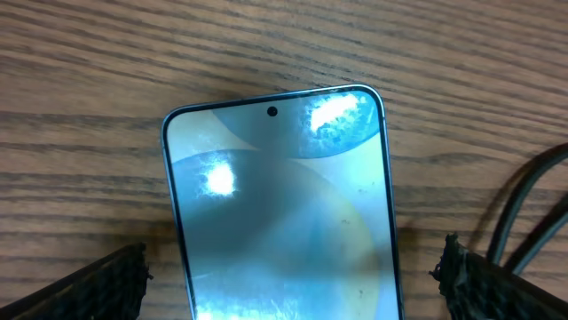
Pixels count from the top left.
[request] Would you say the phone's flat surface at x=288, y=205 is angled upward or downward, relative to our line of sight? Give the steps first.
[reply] Normal (right, down, forward): x=0.04, y=0.07, z=-1.00
Result: downward
